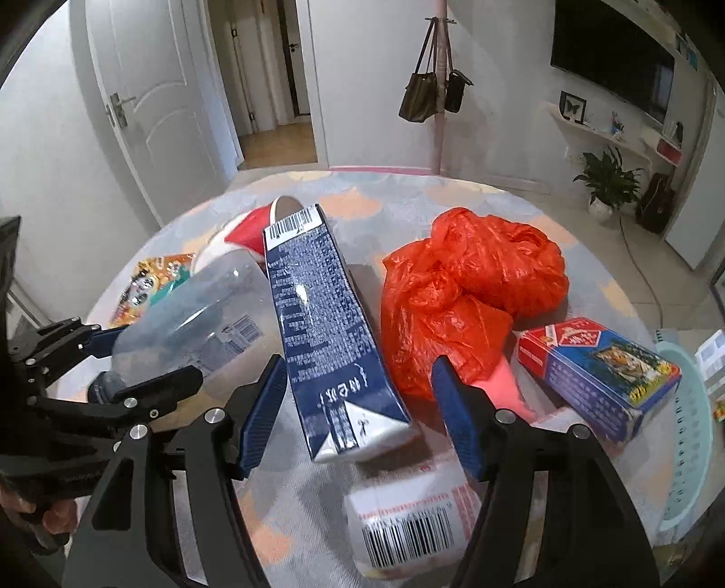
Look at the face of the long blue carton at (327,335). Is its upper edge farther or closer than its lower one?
farther
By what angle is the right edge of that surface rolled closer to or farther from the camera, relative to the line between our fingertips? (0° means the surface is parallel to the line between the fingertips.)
closer by 14 degrees
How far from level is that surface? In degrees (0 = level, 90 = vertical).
9 degrees
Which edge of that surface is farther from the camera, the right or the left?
left
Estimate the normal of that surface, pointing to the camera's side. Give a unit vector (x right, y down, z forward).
(-0.23, -0.52, -0.83)
